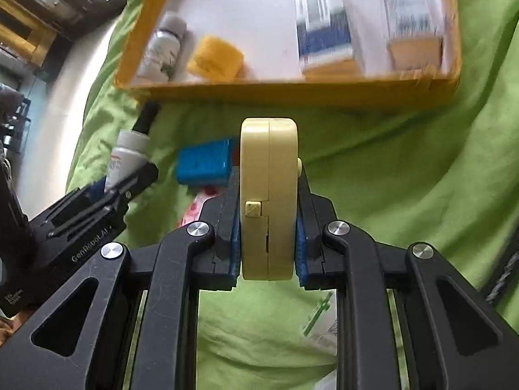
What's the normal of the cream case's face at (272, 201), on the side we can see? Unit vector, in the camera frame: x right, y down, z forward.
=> x=-0.01, y=0.31, z=-0.95
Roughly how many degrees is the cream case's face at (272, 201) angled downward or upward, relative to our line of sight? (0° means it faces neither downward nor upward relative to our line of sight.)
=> downward by 20 degrees
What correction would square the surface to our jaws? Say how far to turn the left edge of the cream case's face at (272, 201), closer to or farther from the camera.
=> 0 degrees
